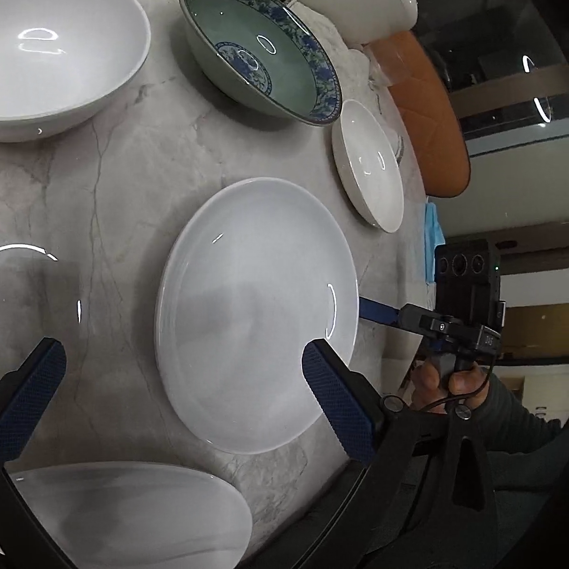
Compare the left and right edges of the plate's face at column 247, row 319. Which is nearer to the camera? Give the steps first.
Normal (right, down, forward): [0.76, -0.01, -0.65]
Result: Left.

